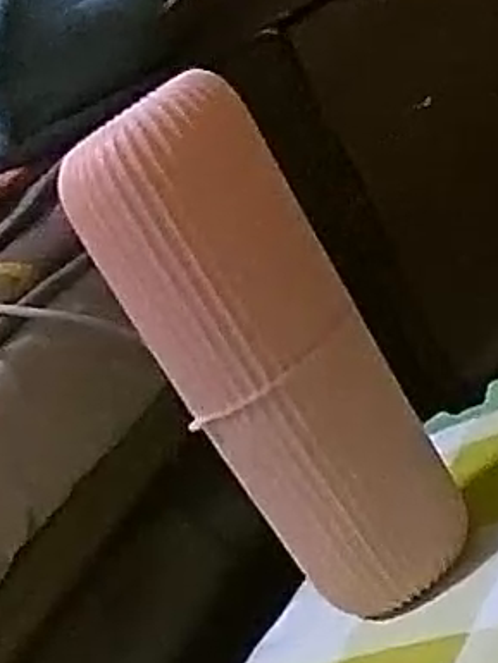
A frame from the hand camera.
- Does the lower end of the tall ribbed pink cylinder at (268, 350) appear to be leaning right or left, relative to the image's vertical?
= Right.
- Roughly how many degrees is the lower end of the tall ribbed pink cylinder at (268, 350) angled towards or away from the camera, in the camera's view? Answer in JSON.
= {"direction": "away", "degrees": 16}
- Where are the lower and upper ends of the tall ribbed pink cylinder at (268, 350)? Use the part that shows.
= (423, 592) and (125, 109)
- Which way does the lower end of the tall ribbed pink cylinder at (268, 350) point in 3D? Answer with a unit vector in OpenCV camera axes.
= [0.54, 0.81, 0.24]
